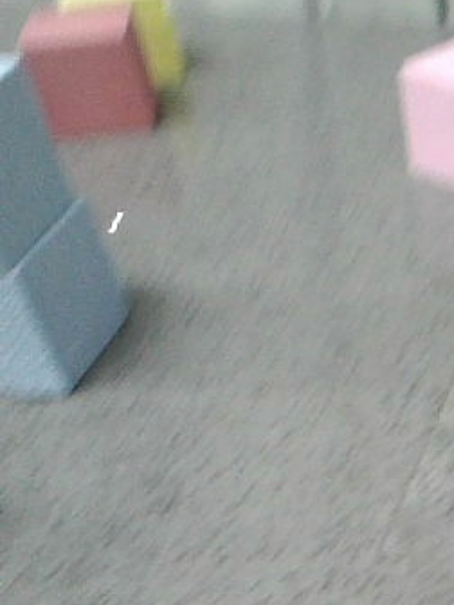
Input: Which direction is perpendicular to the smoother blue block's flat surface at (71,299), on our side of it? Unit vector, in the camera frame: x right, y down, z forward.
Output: (0.91, 0.01, -0.41)
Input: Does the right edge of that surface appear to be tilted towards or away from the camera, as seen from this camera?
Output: away
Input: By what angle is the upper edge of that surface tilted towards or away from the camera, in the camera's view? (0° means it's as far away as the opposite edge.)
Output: 0 degrees
